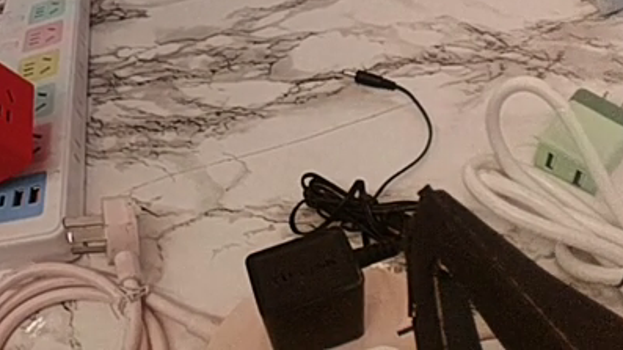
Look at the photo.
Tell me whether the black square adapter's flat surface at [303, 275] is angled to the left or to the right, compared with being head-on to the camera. left
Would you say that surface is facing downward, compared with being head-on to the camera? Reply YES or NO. NO
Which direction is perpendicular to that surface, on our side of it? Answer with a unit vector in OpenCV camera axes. (-0.14, -0.61, -0.78)
